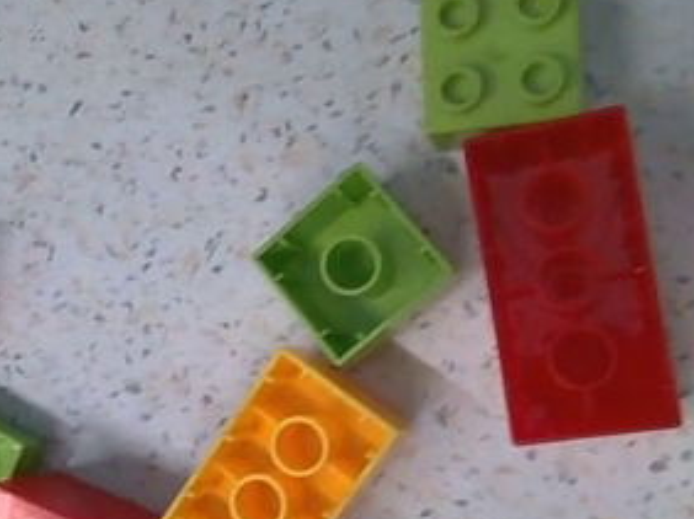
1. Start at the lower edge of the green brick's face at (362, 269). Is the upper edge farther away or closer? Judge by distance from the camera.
farther away
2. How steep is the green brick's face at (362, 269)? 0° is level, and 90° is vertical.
3 deg
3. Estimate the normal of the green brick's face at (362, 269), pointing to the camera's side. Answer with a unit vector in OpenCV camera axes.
x=-0.19, y=-0.15, z=-0.97
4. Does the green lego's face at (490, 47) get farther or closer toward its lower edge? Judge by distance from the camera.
closer
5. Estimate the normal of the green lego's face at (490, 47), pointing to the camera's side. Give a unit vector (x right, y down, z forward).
x=-0.22, y=-0.13, z=-0.97
